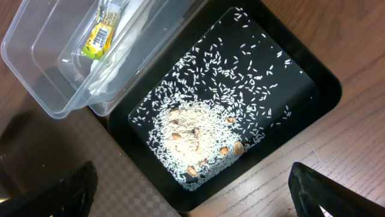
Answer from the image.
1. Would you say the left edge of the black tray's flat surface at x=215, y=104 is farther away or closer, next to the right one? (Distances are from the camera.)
Farther away.
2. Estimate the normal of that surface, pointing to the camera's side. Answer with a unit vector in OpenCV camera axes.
[-0.27, 0.13, -0.96]
